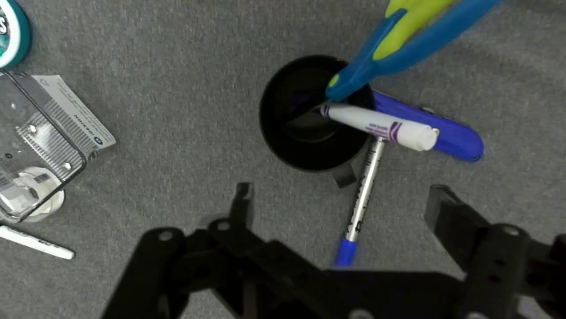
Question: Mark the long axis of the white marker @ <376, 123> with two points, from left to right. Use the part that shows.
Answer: <321, 105> and <435, 142>

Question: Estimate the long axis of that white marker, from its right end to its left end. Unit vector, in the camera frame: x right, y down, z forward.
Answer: [-0.51, -0.33, 0.79]

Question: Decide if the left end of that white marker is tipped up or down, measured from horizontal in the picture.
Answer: Up

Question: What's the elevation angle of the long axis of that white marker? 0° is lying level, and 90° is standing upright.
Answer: 56 degrees

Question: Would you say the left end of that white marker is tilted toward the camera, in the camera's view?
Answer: No

